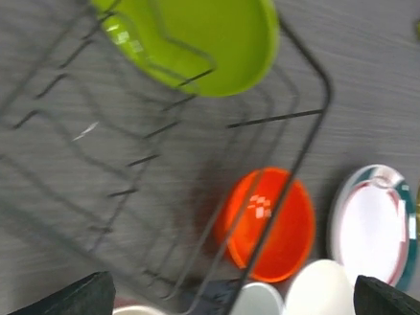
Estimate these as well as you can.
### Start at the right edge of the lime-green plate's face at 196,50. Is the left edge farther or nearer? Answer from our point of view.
Farther.

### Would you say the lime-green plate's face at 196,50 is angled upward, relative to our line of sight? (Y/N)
N

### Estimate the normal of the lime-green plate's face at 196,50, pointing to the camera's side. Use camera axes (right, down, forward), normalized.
[-0.34, 0.73, -0.59]

